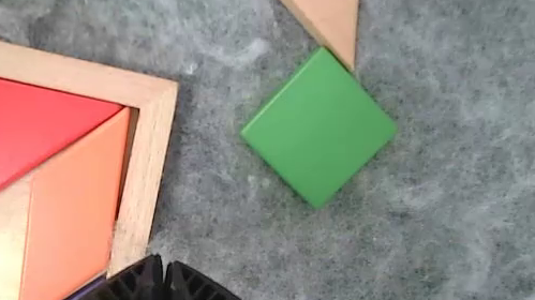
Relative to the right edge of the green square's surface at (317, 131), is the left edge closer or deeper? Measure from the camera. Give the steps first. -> Normal (right, down, forward): x=0.21, y=0.08, z=-0.97
Result: Closer.
